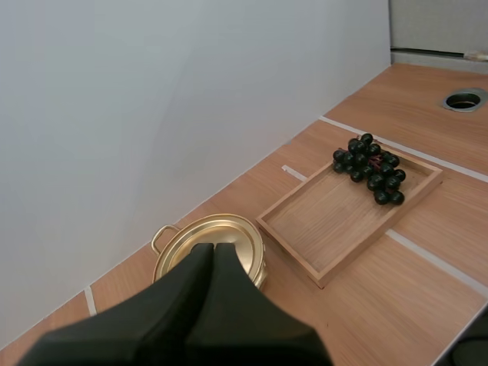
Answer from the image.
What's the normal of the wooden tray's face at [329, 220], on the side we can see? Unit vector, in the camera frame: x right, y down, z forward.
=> (-0.36, -0.67, -0.65)
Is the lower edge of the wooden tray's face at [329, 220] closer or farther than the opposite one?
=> closer
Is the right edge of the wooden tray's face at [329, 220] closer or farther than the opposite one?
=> closer
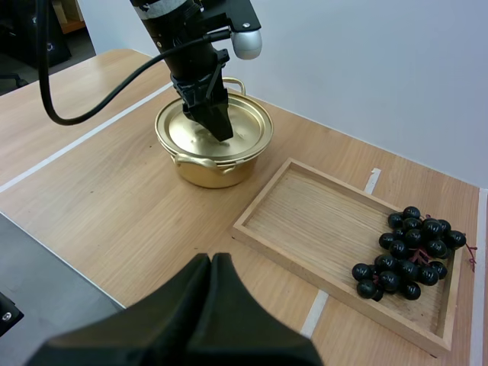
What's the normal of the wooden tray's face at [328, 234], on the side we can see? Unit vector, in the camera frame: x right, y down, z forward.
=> (0.07, -0.67, -0.74)
